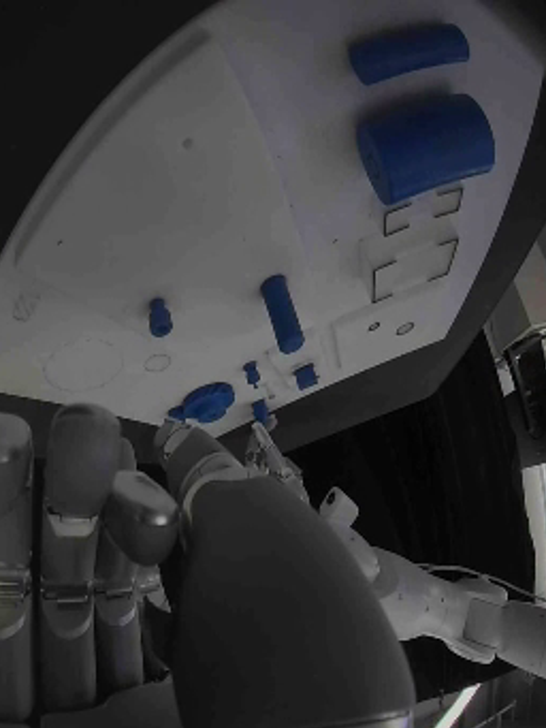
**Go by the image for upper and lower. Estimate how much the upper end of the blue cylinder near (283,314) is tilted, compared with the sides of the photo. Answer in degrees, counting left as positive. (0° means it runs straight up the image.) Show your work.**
Ends: upper (271,277); lower (293,352)
Result: 17

